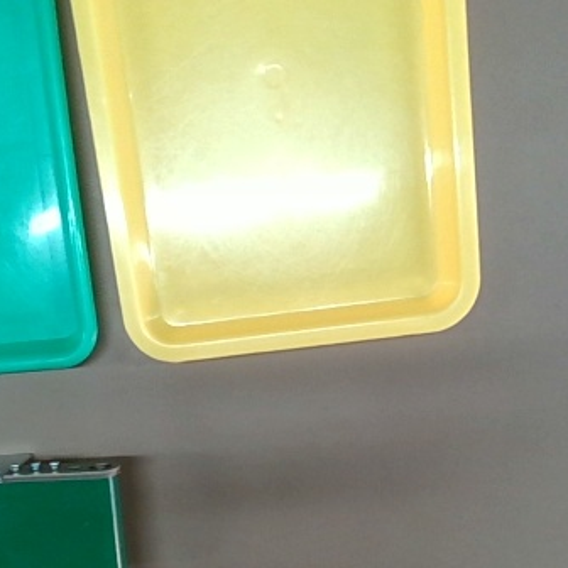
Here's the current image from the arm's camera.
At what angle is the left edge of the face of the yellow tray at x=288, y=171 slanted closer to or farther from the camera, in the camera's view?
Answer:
2 deg closer
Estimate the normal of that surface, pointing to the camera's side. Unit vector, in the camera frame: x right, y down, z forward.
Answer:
[0.02, 0.04, -1.00]
